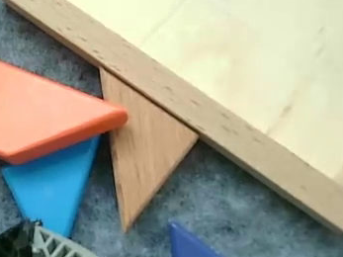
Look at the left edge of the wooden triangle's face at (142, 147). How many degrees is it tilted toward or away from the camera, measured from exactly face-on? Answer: Toward by 1°.
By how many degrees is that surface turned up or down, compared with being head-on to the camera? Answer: Up by 7°.
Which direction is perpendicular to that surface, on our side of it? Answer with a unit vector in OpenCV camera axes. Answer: [0.08, -0.16, -0.98]
